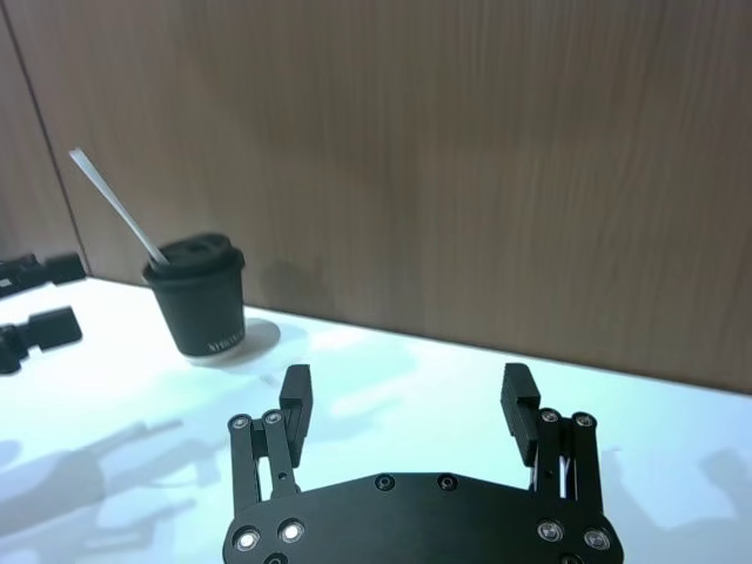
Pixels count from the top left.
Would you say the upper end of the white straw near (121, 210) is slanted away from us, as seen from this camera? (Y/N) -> N
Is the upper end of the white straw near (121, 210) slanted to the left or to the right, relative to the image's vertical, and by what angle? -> left by 38°
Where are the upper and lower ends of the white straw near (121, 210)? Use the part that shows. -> (73, 150) and (164, 265)
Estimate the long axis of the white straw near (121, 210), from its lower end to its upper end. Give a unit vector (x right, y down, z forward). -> (-0.21, -0.65, -0.73)
